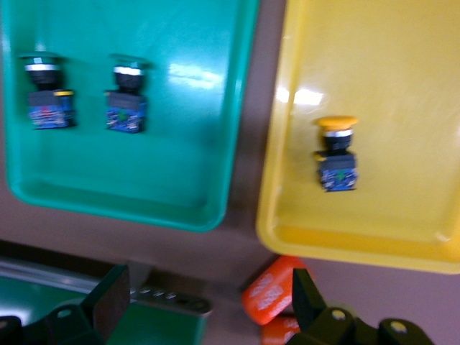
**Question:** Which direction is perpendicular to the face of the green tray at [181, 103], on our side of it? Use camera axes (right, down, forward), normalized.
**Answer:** [-0.05, 0.23, -0.97]

